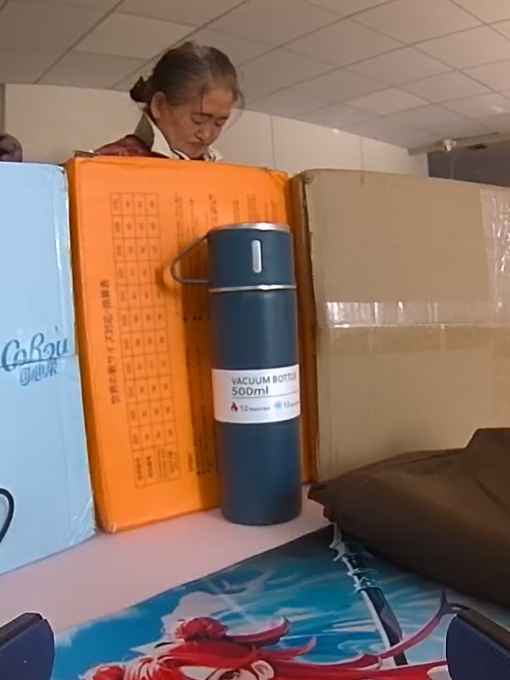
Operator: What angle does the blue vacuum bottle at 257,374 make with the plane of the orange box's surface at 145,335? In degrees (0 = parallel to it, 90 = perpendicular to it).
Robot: 2°
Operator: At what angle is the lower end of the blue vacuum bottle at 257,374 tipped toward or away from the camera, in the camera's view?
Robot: away from the camera by 7°
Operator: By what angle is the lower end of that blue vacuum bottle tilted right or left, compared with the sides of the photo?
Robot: right by 3°
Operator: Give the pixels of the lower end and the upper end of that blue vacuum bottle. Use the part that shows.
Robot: 264,525 and 248,223
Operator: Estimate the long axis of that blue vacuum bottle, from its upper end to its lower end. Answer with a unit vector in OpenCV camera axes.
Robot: (0.05, 1.00, 0.06)
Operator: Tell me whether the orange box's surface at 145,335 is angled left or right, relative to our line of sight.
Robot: right
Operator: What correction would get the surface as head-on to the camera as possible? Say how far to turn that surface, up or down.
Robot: turn it down by 2°
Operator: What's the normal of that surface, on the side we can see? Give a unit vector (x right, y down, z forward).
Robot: (0.58, -0.02, -0.82)
